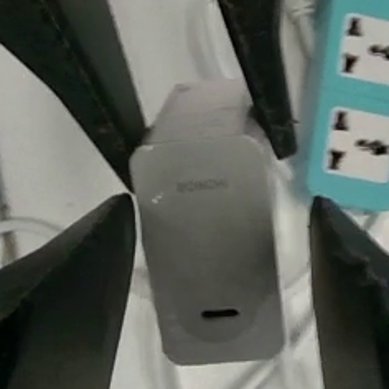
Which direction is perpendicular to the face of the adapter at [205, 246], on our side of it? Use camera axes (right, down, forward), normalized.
[-0.11, 0.39, -0.91]
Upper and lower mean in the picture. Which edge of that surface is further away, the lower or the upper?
the lower edge
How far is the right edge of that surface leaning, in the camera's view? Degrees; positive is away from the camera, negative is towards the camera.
-6
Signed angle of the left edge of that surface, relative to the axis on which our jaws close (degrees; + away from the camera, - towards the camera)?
2
